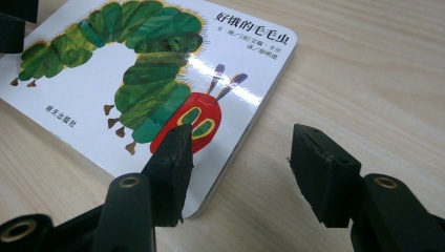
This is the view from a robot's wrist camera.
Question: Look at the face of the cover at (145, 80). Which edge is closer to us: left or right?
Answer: the right edge

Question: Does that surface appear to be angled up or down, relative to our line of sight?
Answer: up

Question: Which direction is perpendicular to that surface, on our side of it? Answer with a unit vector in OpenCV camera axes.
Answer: (-0.10, -0.40, -0.91)

